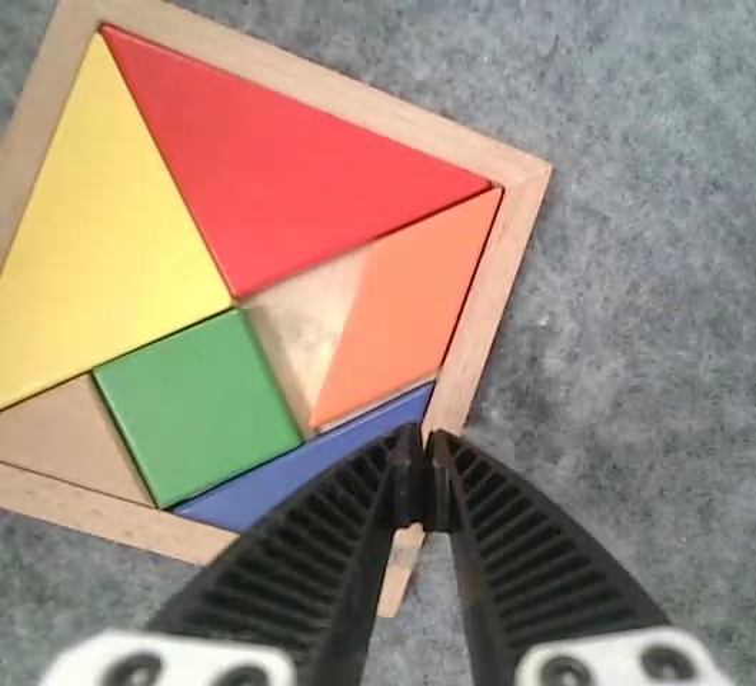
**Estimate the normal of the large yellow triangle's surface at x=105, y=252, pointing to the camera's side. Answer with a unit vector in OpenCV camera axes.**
[0.01, 0.00, -1.00]

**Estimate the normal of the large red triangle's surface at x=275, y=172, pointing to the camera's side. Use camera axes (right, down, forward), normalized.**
[0.03, -0.01, -1.00]

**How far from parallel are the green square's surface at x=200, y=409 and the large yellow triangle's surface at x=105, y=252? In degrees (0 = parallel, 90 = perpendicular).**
1 degree.

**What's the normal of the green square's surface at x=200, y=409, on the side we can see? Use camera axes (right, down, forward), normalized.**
[0.01, 0.01, -1.00]

